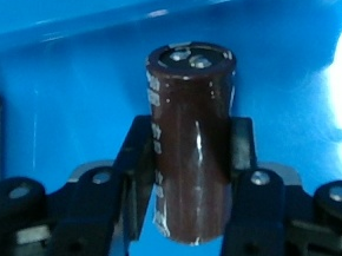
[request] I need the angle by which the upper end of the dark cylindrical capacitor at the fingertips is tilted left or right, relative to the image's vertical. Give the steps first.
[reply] Ends: upper 190,43; lower 192,244
Result: 1° left
